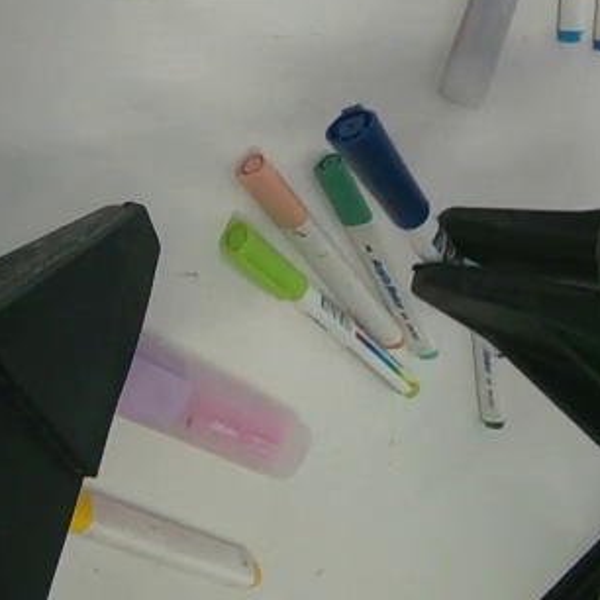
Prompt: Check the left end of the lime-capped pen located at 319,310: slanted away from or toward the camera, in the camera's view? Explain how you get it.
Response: Ends: left 221,229; right 419,391
Axis, right to left (right, down, forward): x=-0.54, y=-0.43, z=-0.72
Result: toward

